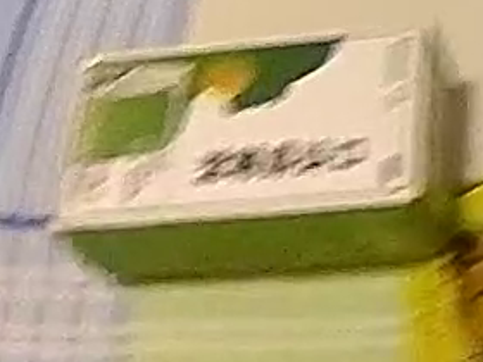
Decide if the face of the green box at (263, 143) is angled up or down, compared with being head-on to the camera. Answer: Up
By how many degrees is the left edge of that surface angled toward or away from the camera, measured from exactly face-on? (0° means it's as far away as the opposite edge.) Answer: 25 degrees away from the camera
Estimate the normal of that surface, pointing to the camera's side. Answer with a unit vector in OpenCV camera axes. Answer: x=-0.38, y=-0.48, z=-0.79
